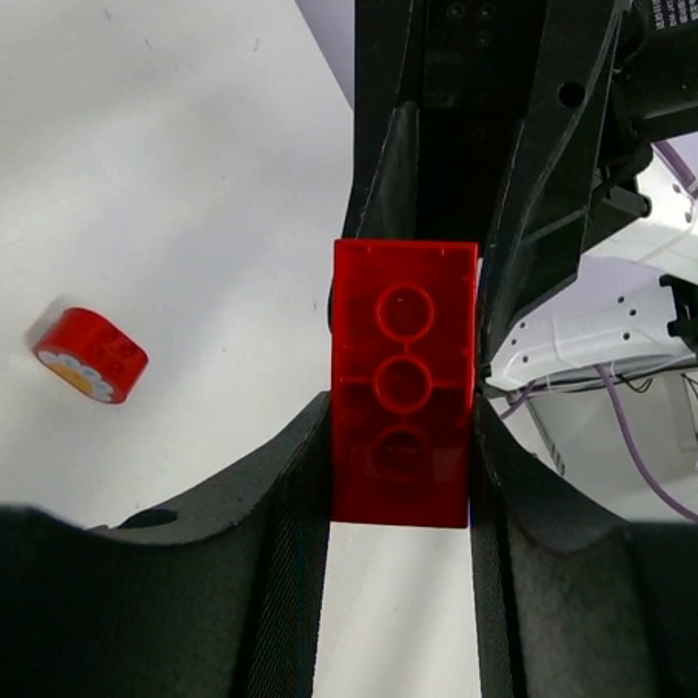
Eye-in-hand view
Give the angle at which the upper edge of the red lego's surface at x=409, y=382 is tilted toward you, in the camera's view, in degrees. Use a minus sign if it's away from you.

4

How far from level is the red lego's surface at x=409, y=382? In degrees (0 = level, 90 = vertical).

64 degrees

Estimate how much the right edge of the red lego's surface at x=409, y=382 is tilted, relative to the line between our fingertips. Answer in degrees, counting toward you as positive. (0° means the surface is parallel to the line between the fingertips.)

1

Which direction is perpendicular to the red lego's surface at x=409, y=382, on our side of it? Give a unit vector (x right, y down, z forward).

[-0.16, 0.02, -0.99]

